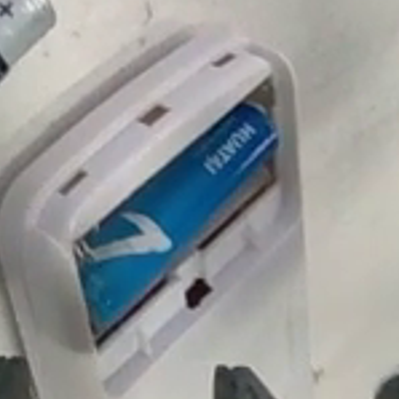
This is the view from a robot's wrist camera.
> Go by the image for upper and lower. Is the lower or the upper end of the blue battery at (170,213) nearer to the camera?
the lower end
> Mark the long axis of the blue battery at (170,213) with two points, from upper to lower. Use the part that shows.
(267,114) and (75,312)
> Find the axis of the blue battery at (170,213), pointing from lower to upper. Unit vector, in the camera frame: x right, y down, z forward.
x=0.60, y=-0.63, z=0.50
